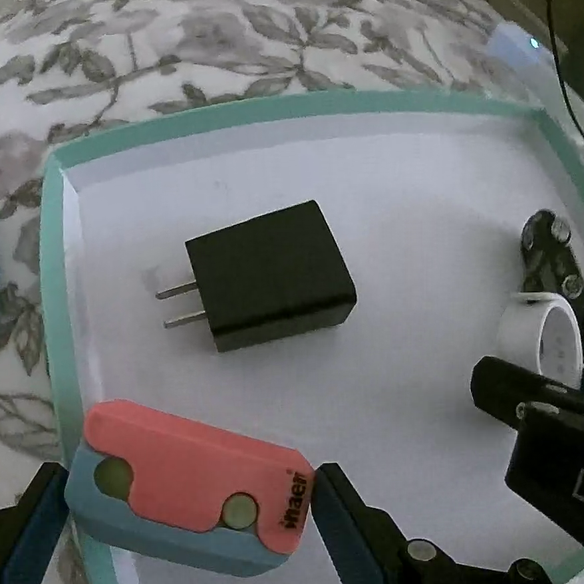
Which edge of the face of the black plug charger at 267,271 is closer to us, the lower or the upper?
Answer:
the lower edge
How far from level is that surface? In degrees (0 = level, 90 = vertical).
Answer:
4°
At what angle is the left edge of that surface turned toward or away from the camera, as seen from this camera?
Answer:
toward the camera by 1°
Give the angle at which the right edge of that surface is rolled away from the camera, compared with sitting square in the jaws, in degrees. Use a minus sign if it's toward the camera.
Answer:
-11
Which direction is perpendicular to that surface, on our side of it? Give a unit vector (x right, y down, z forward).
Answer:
[0.07, -0.35, -0.93]
